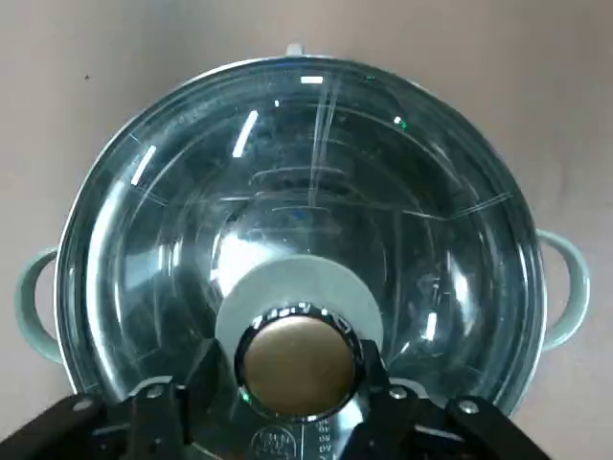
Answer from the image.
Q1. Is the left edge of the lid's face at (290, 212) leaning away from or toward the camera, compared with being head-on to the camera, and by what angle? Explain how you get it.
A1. Normal (right, down, forward): (-0.03, 0.05, -1.00)
Result: 4 degrees away

